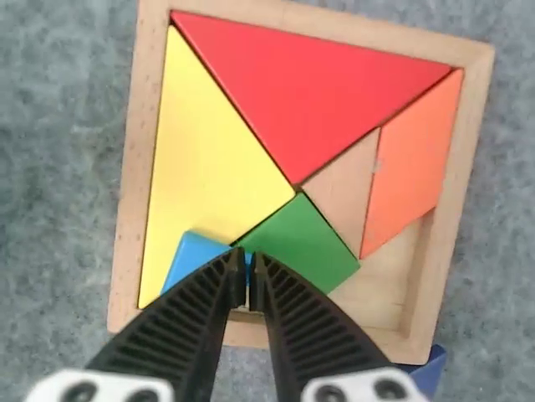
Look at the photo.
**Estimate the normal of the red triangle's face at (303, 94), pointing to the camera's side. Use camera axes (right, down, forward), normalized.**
x=0.06, y=0.10, z=-0.99

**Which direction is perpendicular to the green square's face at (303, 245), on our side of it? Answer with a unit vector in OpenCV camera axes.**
x=0.04, y=0.12, z=-0.99

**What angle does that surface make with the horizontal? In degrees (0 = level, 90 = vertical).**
2 degrees

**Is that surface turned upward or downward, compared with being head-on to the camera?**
down

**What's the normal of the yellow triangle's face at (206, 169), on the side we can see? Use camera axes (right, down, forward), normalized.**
x=0.06, y=0.11, z=-0.99

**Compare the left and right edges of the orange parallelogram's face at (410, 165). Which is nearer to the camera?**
left

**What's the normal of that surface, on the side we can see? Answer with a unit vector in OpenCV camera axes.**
x=0.08, y=0.11, z=-0.99

